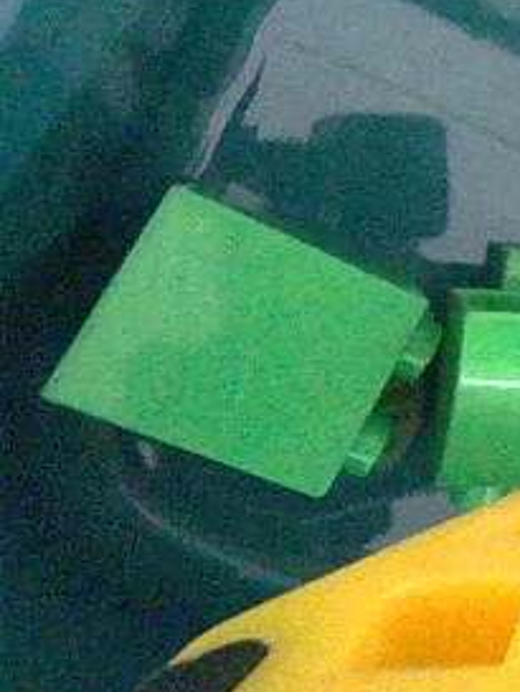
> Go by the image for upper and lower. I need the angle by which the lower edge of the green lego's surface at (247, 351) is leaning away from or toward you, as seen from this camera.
Away from me by 7°
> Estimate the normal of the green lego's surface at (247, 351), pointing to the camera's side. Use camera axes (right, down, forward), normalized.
x=-0.11, y=0.12, z=-0.99
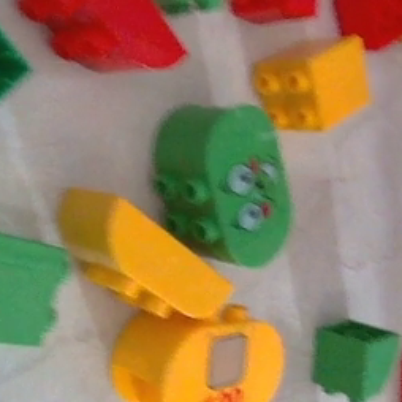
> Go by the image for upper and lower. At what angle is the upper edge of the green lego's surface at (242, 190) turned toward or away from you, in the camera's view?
Toward me by 8°
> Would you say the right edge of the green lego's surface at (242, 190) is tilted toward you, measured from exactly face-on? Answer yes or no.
No
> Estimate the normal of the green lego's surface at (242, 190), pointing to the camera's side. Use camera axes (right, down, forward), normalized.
x=0.66, y=0.11, z=-0.75
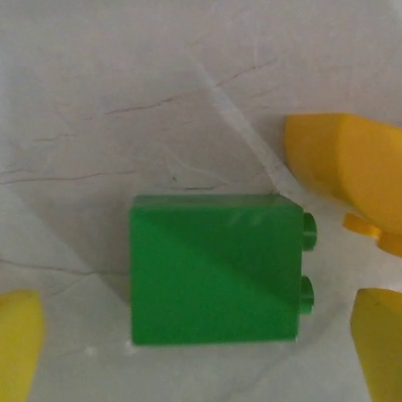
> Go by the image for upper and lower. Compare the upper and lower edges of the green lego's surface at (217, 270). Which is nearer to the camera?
The upper edge
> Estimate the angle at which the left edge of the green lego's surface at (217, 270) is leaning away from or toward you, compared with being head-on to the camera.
Toward me by 8°
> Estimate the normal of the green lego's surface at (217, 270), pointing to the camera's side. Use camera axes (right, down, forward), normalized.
x=0.09, y=0.20, z=-0.98
